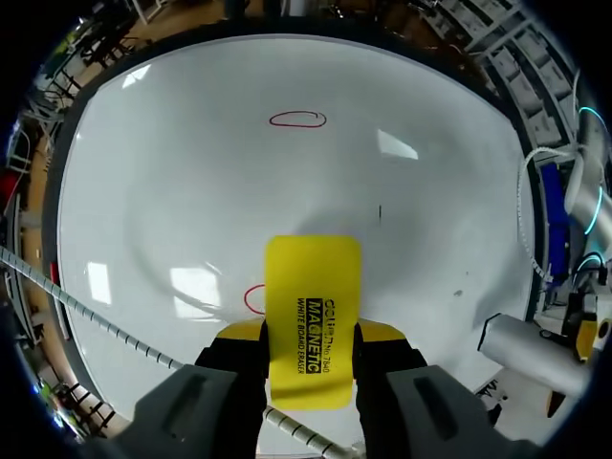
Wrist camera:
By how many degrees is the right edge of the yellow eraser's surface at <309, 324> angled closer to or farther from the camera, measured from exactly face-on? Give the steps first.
Normal (right, down, forward): x=0.03, y=-0.14, z=-0.99
Result: Farther by 3 degrees.
